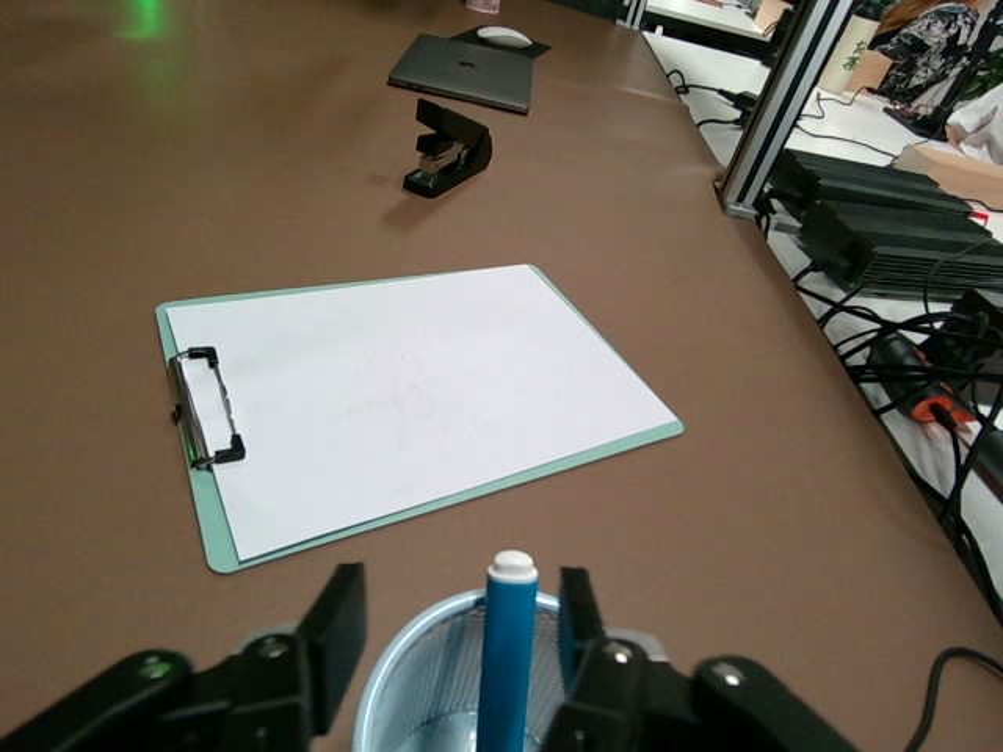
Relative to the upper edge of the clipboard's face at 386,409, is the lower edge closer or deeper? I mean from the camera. closer
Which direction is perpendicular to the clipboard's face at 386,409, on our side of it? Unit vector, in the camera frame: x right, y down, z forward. (0.20, -0.75, -0.63)
